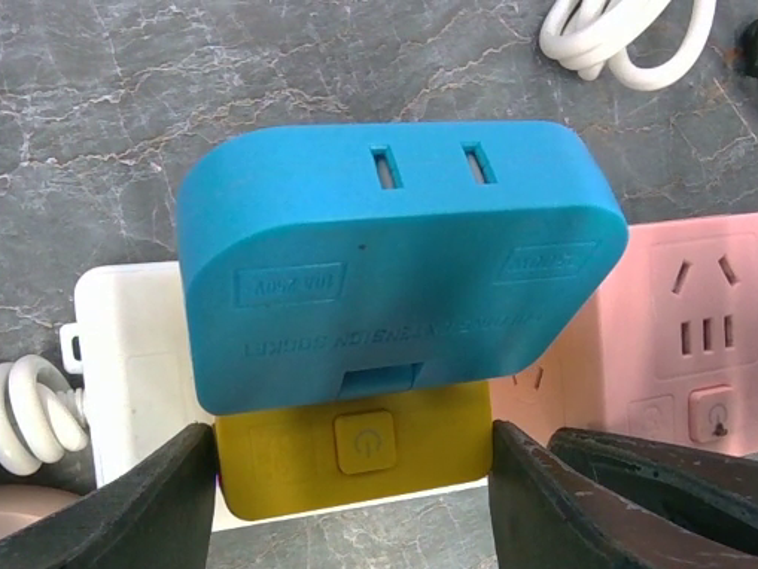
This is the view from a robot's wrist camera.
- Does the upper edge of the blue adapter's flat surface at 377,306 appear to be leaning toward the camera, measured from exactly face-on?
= Yes
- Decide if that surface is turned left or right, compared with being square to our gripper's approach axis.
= Right
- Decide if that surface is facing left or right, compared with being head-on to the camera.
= Right
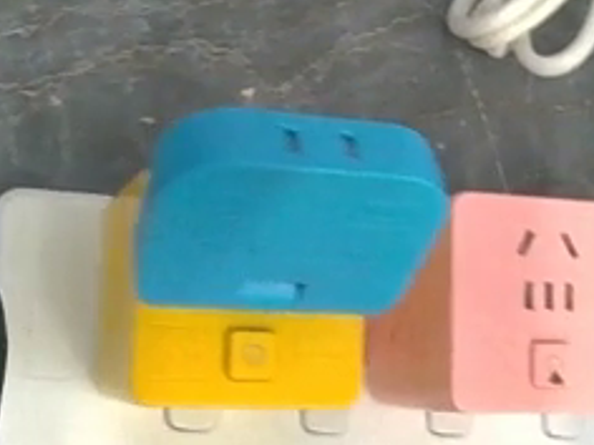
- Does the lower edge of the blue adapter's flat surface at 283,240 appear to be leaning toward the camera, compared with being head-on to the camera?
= No
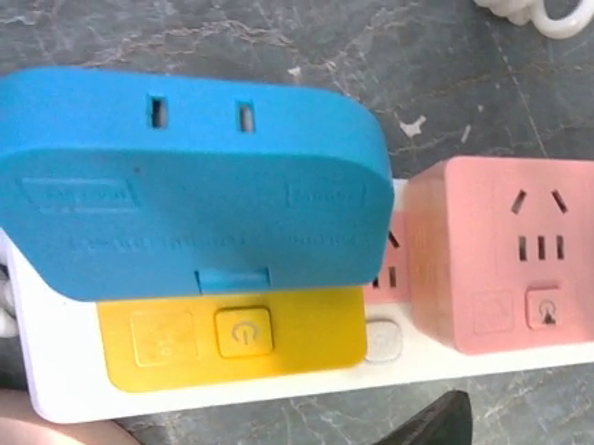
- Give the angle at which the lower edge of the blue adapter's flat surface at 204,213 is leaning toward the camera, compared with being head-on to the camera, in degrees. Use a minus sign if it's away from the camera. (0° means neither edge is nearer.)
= -54
